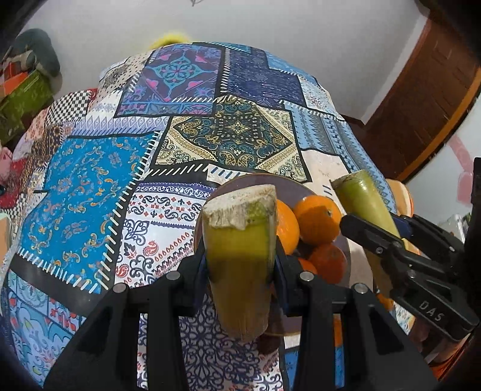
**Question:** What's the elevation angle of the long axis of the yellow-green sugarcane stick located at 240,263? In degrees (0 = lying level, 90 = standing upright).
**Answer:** 41 degrees.

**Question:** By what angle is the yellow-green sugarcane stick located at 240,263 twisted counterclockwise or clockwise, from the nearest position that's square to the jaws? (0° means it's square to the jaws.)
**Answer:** 1 degree counterclockwise.

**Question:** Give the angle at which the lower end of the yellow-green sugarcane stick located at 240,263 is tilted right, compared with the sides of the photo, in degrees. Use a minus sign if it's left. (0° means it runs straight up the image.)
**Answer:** 1

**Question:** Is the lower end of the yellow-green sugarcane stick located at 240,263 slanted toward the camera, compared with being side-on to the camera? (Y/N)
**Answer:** N

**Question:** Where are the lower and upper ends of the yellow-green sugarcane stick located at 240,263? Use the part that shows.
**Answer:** 241,341 and 239,185

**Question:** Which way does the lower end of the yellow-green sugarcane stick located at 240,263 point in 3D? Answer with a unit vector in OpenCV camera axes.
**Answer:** (0.01, 0.97, 0.24)

